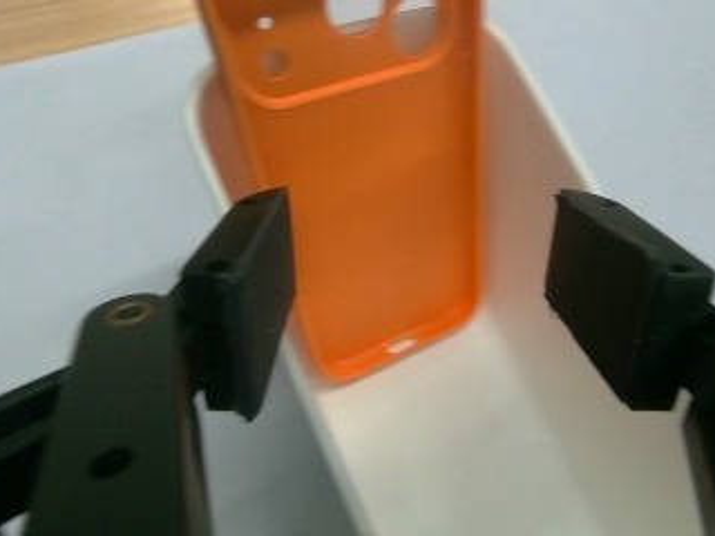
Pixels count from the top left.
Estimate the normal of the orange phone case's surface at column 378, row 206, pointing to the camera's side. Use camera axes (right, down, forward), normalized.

(0.37, 0.53, -0.77)

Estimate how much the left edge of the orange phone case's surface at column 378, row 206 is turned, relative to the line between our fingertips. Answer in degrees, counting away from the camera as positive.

-25

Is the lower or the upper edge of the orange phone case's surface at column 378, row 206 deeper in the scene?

lower

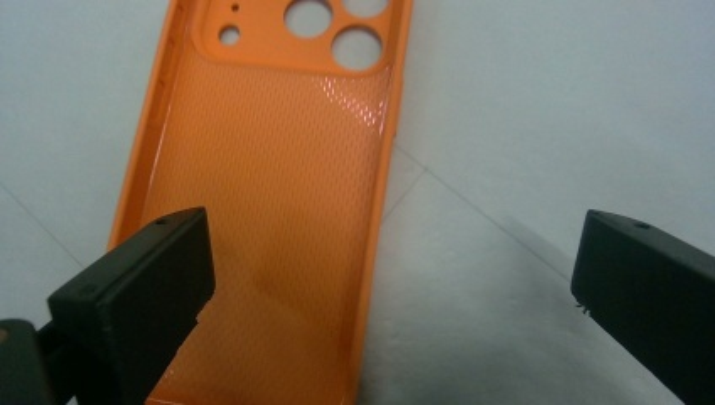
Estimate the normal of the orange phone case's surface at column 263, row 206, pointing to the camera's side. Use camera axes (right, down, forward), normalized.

(-0.04, -0.16, -0.99)

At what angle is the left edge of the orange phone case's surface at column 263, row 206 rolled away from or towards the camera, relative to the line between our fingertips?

away by 3 degrees

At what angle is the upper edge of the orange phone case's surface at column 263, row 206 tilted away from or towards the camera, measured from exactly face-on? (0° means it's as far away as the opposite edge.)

away by 9 degrees

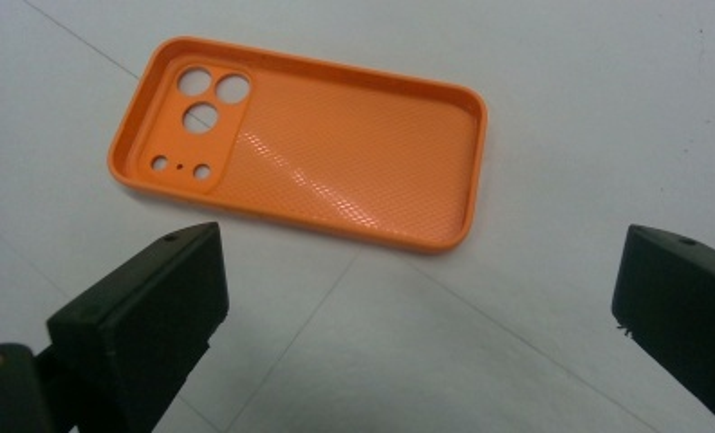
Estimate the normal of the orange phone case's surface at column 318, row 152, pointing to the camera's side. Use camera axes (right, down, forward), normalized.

(-0.08, -0.28, -0.96)

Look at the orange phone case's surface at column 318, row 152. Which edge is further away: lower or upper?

upper

